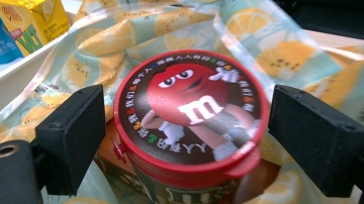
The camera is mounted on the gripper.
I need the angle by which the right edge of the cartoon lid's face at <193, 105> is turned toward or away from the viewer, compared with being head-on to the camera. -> toward the viewer by 2 degrees
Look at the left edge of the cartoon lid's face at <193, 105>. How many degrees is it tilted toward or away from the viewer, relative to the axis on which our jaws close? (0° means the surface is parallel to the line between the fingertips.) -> away from the viewer by 7 degrees
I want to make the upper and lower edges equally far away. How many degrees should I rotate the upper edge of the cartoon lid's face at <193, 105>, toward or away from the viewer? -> turn it toward the viewer by 34 degrees
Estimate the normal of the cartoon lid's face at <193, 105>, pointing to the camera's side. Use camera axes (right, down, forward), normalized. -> x=-0.07, y=-0.57, z=-0.82
